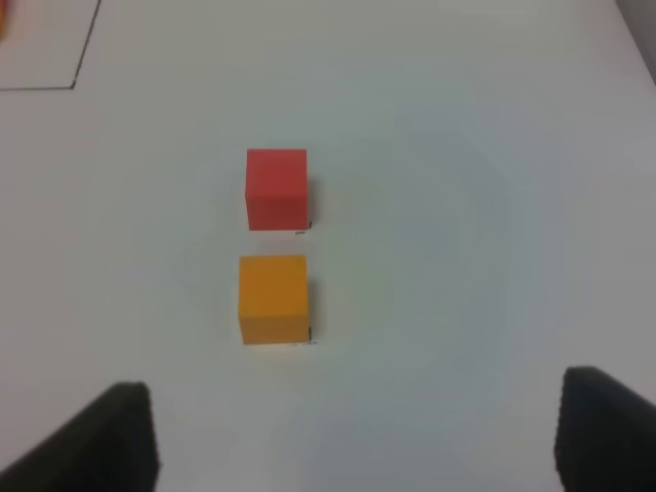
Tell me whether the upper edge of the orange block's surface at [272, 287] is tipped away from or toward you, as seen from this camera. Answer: away
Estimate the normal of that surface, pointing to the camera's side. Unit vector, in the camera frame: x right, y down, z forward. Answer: [0.05, -0.54, -0.84]
